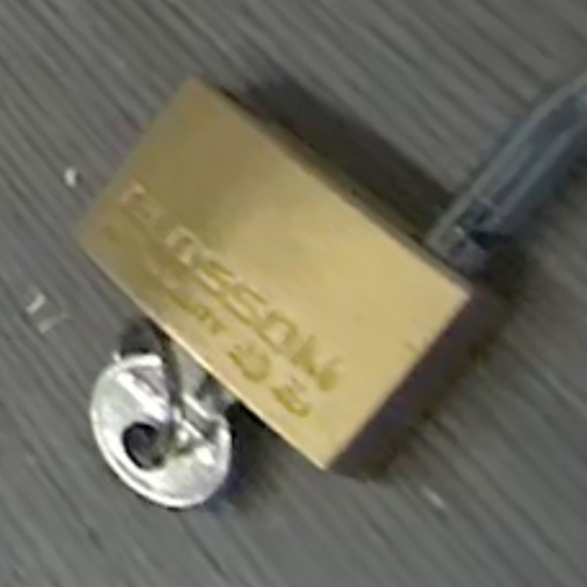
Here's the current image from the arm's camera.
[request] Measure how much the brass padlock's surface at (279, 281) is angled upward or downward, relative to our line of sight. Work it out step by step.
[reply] Normal (right, down, forward): (-0.47, -0.14, -0.87)
Result: Up by 10 degrees
